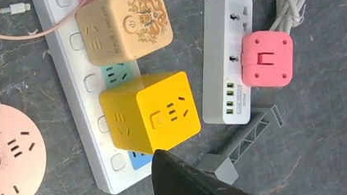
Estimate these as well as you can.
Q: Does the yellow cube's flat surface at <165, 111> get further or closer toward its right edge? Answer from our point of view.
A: further
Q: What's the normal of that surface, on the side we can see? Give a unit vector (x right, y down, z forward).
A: [0.69, -0.03, -0.72]
